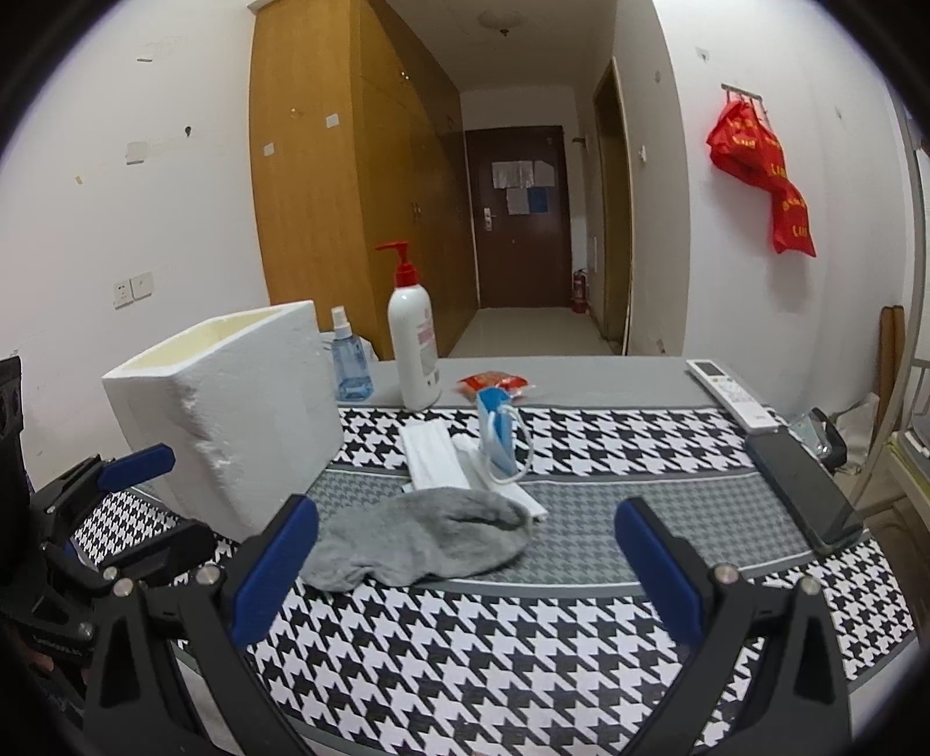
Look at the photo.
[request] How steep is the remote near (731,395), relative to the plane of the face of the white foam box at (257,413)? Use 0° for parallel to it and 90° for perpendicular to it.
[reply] 8°.
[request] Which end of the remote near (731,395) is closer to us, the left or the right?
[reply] Right.
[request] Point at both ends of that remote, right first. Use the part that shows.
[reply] (772,436) and (688,357)
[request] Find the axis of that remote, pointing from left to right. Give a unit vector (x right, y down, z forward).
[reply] (-0.07, 0.42, -0.91)
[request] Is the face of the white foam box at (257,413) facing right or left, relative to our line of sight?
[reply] Right.
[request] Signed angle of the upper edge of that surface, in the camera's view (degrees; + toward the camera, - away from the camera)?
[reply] 4
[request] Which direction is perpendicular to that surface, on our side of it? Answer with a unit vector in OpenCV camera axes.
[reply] (0.97, 0.01, -0.23)
